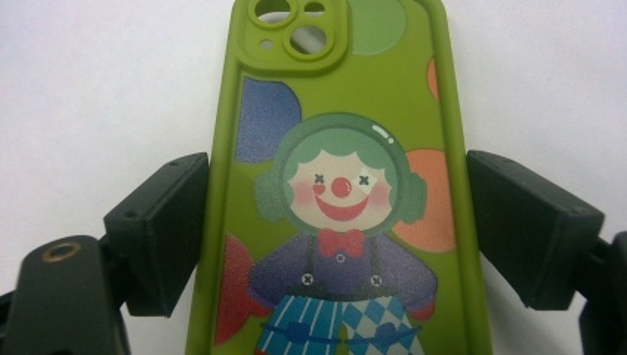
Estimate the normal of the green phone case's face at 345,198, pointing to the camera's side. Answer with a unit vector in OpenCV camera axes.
(-0.03, -0.31, -0.95)
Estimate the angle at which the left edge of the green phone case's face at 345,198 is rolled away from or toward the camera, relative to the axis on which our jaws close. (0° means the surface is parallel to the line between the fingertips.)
2° away.
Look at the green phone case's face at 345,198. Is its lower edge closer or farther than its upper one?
Closer.
